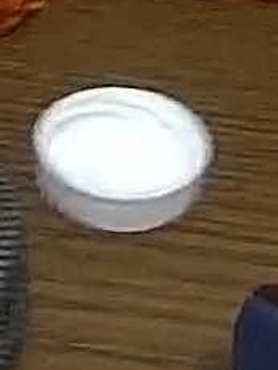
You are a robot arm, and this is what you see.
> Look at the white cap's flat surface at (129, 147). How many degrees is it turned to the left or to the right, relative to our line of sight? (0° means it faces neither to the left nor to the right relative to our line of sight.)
to the right by 9 degrees
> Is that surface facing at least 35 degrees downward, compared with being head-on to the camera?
no
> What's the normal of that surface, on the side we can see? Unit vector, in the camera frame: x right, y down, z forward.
[0.11, -0.73, -0.68]
